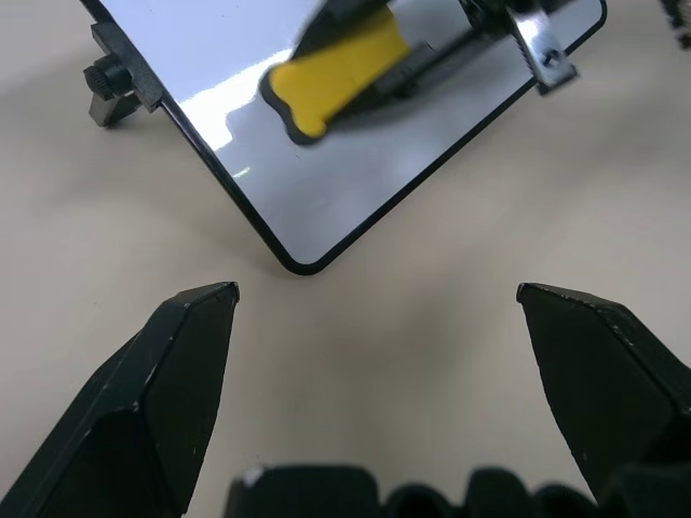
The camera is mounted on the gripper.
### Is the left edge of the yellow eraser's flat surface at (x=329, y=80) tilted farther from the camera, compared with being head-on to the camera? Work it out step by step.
Normal (right, down, forward): (0.26, 0.17, -0.95)
Result: No.

